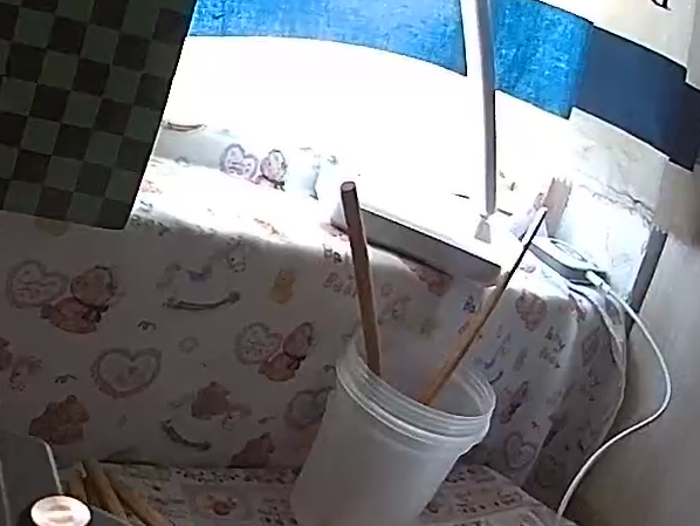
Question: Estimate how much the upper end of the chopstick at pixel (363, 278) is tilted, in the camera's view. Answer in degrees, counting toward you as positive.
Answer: 44

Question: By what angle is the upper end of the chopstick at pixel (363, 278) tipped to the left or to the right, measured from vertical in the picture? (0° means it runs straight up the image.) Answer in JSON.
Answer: {"direction": "left", "degrees": 8}

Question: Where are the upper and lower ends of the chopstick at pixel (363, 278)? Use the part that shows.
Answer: (346, 181) and (374, 376)

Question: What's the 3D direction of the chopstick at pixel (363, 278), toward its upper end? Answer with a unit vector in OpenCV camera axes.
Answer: [-0.14, -0.73, -0.66]

